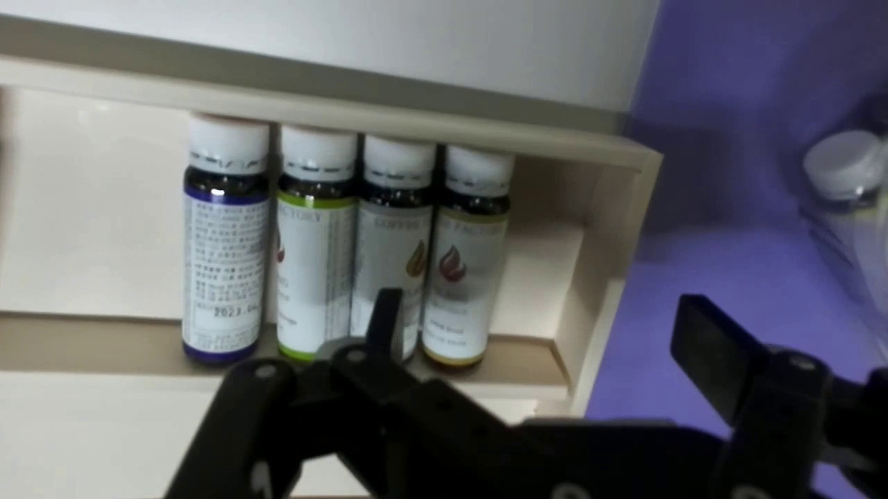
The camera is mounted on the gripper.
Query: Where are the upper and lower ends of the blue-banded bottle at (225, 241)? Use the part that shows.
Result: (233, 117) and (217, 365)
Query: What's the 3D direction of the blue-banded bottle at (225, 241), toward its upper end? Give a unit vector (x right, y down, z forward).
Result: [0.18, -0.94, -0.28]
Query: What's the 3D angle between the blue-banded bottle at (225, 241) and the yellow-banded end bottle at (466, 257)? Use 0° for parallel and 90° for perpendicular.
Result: 6 degrees
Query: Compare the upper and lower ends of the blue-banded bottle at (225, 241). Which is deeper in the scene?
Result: lower
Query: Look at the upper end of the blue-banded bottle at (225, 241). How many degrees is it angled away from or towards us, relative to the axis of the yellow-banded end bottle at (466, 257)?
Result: 4 degrees away
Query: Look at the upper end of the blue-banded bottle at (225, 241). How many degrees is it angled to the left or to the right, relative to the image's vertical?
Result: 3 degrees right
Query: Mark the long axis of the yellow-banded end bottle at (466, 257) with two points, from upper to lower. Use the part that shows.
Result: (483, 149) and (450, 366)
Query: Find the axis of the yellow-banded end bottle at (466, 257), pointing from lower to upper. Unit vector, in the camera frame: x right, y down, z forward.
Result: [0.12, -0.92, -0.36]
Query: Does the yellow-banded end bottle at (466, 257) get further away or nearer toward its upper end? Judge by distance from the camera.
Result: nearer
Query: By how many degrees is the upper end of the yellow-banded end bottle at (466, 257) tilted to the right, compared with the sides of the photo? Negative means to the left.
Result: 9
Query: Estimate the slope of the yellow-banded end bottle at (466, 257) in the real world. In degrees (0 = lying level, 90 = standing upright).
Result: 0 degrees
